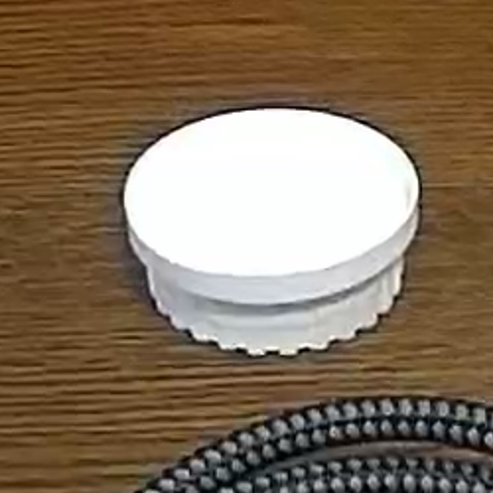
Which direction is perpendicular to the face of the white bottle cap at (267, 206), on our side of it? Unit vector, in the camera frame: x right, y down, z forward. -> (-0.04, -0.77, -0.64)
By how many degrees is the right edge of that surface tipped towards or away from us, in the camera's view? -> 3° towards us
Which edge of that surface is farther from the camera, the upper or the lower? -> the upper edge
